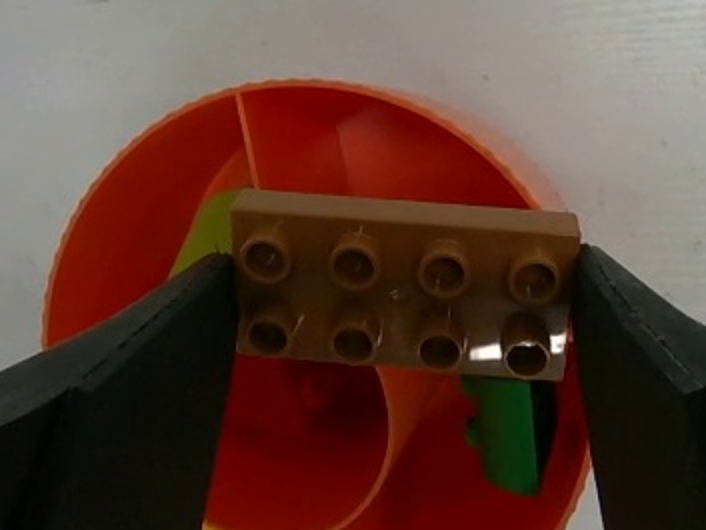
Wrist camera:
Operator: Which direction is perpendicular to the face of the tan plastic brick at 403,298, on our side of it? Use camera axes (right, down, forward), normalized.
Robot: (-0.18, 0.41, -0.89)
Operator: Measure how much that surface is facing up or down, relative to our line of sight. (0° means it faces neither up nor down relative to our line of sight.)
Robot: 27 deg down
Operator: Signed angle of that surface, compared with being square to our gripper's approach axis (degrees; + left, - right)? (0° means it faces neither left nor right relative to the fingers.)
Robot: 6
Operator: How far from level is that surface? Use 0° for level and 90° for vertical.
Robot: 15 deg
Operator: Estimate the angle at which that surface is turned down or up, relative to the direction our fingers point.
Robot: 33 deg up
